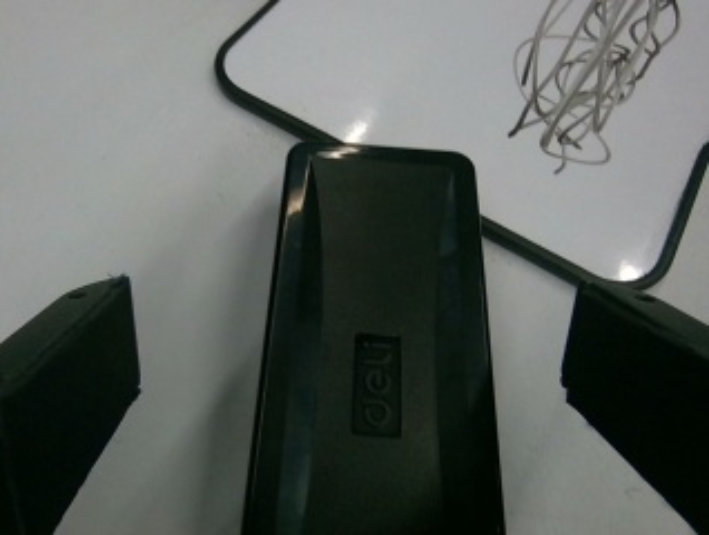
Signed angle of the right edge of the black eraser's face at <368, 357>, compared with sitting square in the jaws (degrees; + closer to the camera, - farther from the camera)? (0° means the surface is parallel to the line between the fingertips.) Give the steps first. Normal (right, down, forward): x=0.11, y=-0.42, z=-0.90
Line between the fingertips: x=1.00, y=0.00, z=0.10
Result: -1
